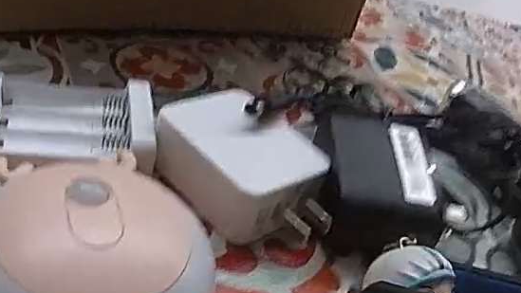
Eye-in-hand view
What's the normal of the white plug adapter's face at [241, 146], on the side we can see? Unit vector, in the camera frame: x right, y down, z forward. [0.27, -0.79, -0.56]
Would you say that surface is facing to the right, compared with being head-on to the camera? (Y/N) Y
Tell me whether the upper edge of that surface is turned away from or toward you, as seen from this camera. away from me
